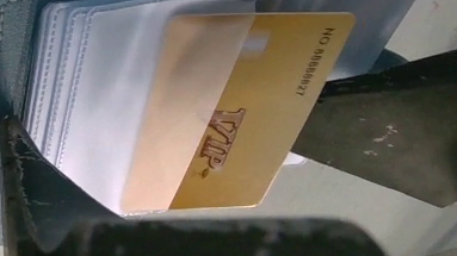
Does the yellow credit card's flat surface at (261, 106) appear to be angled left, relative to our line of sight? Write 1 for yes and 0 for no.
0
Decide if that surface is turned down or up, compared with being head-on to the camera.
down
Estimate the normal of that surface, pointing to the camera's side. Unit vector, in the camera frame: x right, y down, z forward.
[0.39, 0.67, -0.63]
